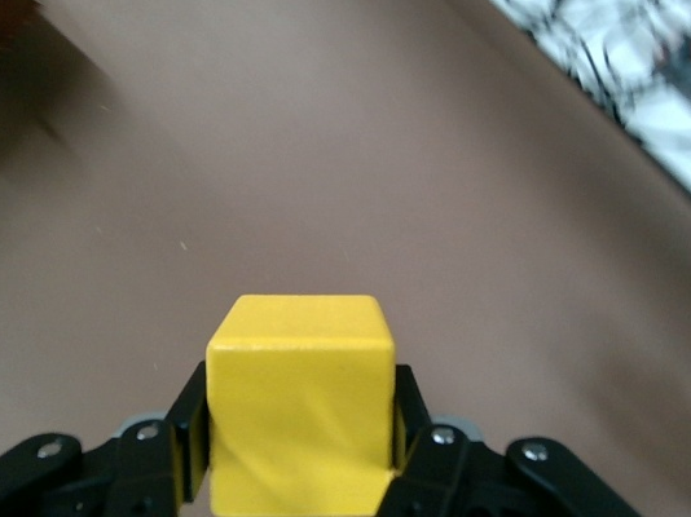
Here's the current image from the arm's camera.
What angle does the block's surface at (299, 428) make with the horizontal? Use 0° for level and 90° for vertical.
4 deg.
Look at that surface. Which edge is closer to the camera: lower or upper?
Upper.
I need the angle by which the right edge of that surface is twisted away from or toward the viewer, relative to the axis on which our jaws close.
0 deg.
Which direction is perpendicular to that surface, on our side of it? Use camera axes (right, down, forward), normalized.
(0.02, 0.15, -0.99)
